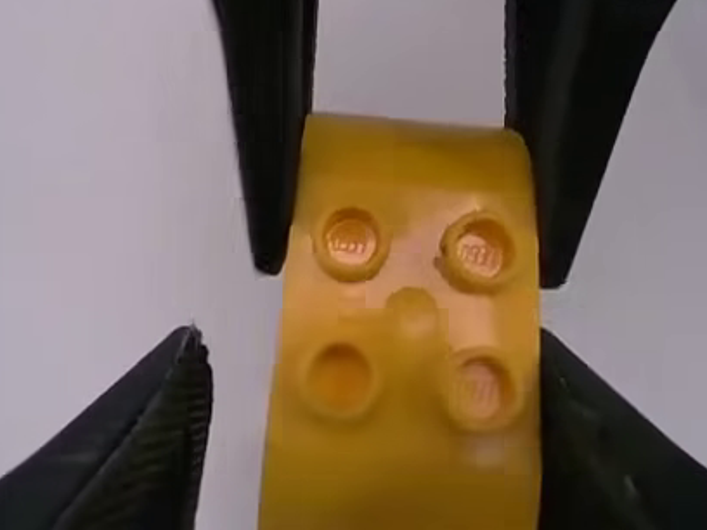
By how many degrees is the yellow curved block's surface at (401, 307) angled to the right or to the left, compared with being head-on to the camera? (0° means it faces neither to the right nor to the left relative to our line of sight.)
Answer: right by 6°
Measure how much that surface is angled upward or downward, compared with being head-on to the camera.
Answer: up by 8°
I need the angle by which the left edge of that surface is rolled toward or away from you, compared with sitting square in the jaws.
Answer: toward by 3°
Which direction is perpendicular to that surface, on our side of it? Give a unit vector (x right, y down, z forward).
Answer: [0.04, -0.20, -0.98]
